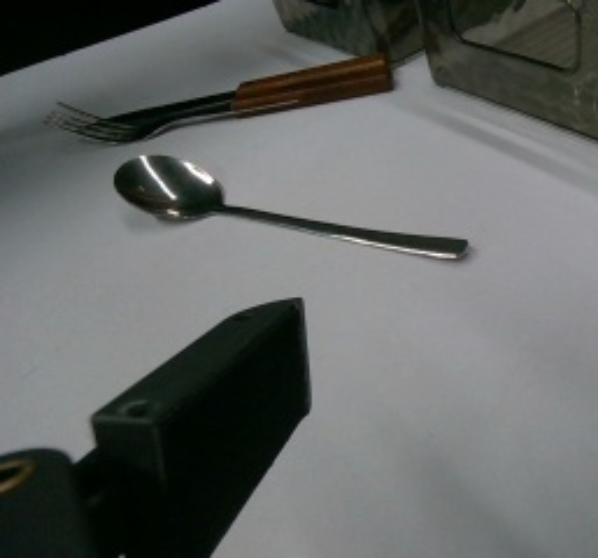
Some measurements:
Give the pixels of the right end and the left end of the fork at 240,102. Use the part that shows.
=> 390,70 and 55,141
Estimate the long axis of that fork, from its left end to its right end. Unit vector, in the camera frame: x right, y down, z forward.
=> (0.89, -0.17, -0.42)
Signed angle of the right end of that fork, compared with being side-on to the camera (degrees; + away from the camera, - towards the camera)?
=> -28
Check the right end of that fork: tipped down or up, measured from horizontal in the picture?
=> up
